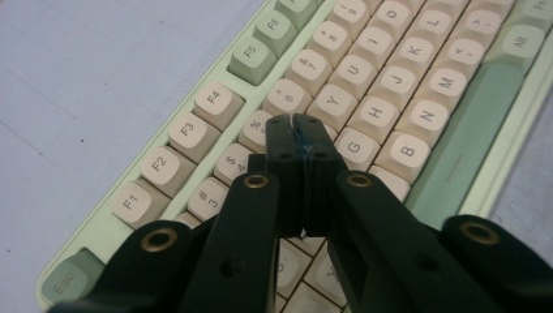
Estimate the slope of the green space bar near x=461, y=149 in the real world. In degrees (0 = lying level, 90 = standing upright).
0°
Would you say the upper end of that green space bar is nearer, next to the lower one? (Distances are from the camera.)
No
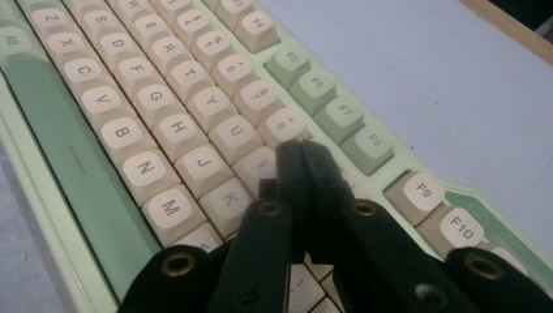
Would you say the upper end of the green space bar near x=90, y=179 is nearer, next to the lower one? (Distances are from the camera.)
No
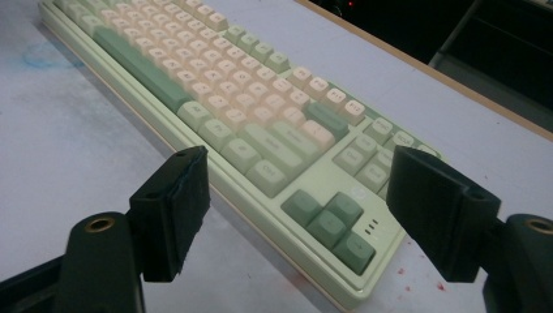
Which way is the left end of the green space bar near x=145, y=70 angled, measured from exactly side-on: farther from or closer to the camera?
Farther
